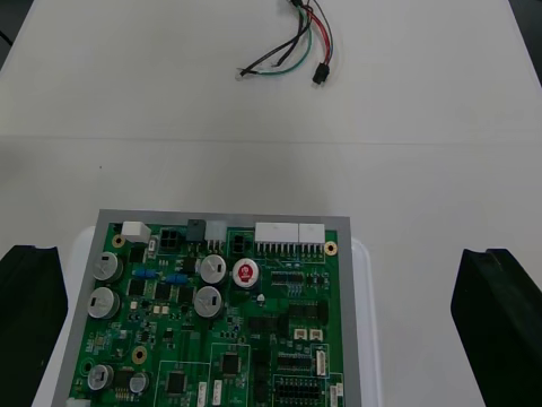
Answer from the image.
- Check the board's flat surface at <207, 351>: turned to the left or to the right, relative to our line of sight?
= Left
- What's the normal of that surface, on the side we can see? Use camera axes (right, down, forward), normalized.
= [-0.07, -0.26, -0.96]
